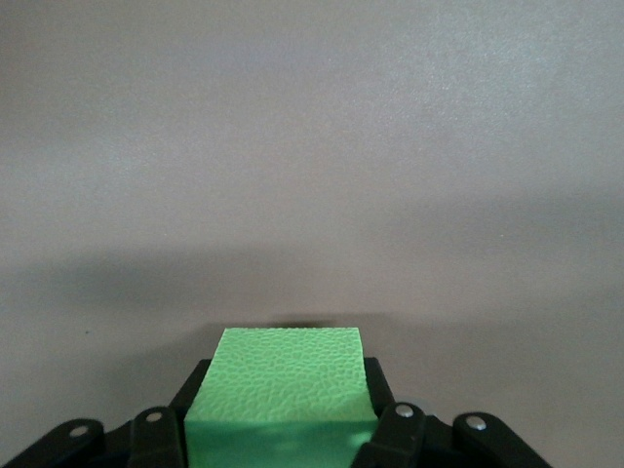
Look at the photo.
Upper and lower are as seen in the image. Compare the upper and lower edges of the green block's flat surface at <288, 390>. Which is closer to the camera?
the lower edge
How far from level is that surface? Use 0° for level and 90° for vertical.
85 degrees
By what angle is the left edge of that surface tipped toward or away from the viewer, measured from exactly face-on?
away from the viewer by 3 degrees
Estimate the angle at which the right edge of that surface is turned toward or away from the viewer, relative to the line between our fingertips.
0 degrees
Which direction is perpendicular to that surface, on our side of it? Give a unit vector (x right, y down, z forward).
[0.00, -0.97, -0.23]
